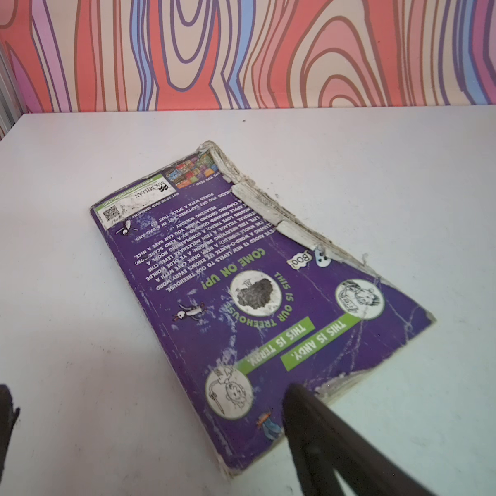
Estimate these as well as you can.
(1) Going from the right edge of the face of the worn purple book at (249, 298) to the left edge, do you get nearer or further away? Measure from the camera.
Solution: nearer
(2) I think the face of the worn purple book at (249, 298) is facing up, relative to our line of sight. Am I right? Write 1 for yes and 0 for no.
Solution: 1
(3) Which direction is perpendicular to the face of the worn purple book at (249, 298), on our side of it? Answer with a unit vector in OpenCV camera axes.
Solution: [0.14, -0.60, -0.79]
